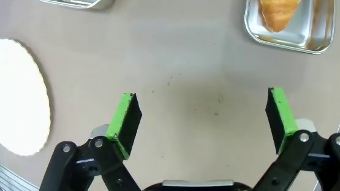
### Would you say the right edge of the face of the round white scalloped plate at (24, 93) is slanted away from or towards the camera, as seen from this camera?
Towards the camera

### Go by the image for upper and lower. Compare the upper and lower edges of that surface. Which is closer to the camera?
The upper edge

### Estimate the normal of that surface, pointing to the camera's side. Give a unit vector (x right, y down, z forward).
(-0.16, 0.23, -0.96)

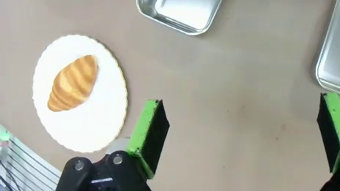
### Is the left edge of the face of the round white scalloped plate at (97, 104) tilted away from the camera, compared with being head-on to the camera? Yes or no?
Yes

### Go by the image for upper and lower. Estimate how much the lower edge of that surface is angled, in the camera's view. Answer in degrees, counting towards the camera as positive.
-8

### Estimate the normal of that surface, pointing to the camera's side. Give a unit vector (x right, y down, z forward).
(-0.23, 0.09, -0.97)

